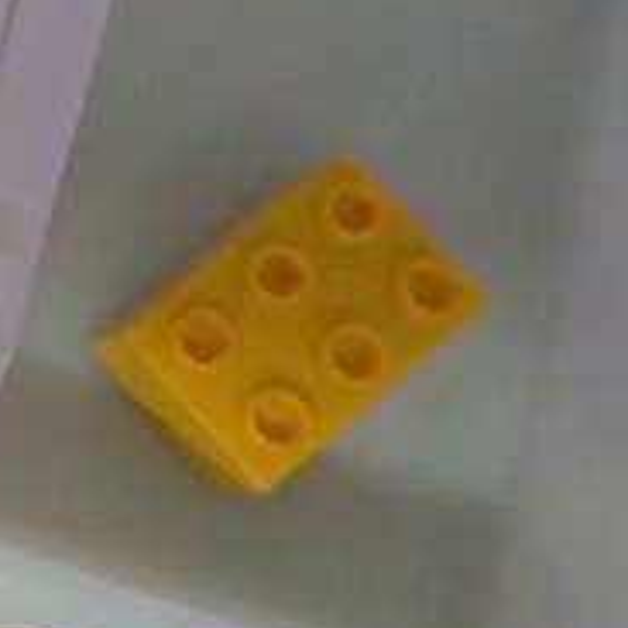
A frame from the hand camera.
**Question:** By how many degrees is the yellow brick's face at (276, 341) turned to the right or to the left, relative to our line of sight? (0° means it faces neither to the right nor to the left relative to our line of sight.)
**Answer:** 25° right.

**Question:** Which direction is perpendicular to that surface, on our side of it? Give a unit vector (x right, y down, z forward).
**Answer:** [0.44, -0.12, -0.89]

